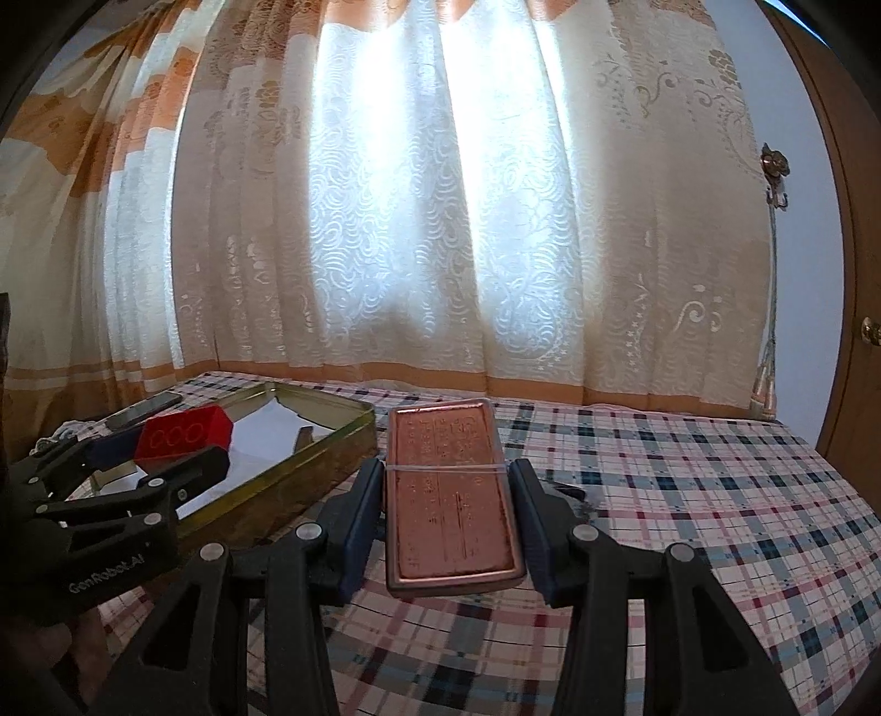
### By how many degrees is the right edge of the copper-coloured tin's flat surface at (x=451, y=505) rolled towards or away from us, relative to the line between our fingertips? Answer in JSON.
{"direction": "towards", "degrees": 3}

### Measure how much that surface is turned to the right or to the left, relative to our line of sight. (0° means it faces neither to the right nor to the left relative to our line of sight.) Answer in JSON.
{"direction": "left", "degrees": 2}

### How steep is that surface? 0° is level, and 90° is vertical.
28 degrees

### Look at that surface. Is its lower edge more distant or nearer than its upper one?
nearer

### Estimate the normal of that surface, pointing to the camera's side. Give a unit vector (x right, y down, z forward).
x=-0.06, y=-0.74, z=-0.67

